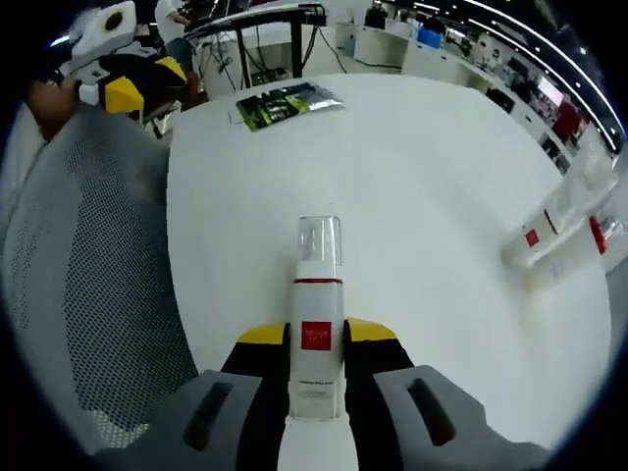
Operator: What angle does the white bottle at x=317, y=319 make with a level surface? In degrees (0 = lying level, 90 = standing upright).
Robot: 6°.
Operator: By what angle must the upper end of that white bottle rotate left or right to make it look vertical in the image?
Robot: 0°.
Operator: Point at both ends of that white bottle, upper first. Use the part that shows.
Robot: x=318, y=217 and x=316, y=419
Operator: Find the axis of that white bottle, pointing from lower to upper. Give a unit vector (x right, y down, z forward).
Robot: x=0.01, y=-0.92, z=0.38
